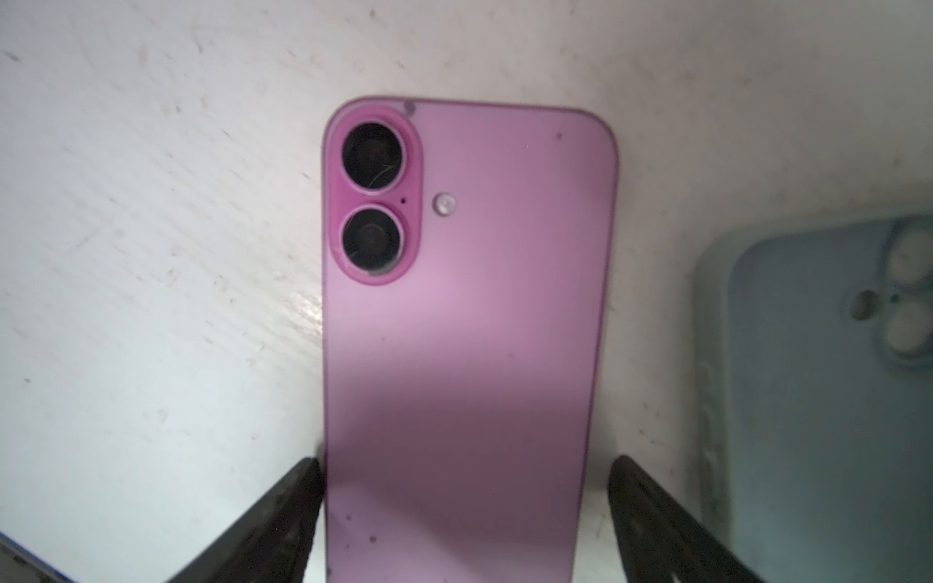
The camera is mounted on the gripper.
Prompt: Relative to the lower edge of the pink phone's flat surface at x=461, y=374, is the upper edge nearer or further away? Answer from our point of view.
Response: nearer

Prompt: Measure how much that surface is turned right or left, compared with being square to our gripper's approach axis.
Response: 1° left

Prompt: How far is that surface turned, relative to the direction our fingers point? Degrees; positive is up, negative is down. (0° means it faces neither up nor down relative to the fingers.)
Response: 18

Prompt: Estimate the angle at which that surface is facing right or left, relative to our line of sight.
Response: 1° left

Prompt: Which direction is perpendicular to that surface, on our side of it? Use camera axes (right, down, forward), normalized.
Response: (0.00, 0.17, -0.99)

